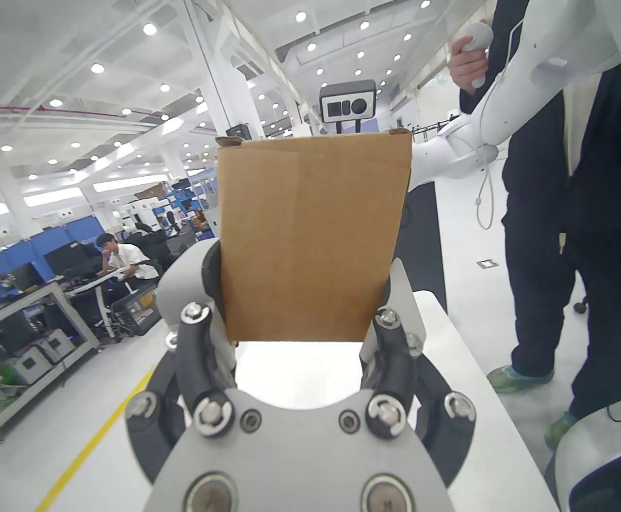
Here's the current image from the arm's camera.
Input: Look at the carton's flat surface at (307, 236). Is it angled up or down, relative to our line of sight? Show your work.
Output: Normal (right, down, forward): (0.04, 0.25, -0.97)
Result: down
